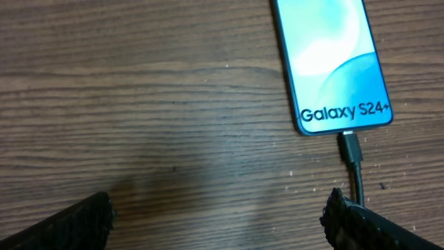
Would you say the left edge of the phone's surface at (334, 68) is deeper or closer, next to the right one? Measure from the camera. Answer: Closer.
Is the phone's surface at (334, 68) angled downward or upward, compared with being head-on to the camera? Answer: Up.
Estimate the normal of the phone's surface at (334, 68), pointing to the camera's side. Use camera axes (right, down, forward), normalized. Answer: x=0.11, y=-0.18, z=-0.98
